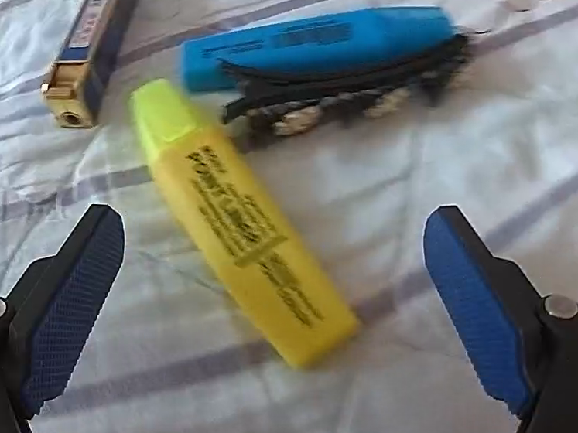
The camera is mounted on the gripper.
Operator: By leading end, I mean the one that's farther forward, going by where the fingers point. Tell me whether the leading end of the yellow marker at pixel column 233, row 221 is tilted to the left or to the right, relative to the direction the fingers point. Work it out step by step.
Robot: Ends: upper column 146, row 84; lower column 327, row 353
Axis, lower to upper (right, down, forward): [-0.56, -0.76, 0.34]
Fingers: [-0.04, -0.50, 0.86]
Result: left
